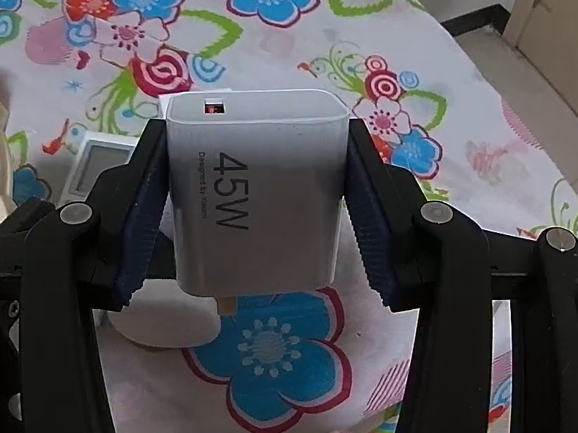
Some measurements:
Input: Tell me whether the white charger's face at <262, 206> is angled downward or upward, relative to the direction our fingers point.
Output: up
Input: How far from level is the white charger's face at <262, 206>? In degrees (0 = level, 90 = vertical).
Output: 55 degrees
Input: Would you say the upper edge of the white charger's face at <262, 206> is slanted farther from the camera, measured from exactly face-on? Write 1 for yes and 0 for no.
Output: 0
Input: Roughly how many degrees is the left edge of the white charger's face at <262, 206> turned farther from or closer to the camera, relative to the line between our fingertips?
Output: closer by 5 degrees
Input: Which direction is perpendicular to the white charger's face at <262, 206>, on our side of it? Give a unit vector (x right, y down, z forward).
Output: x=0.17, y=0.53, z=-0.83
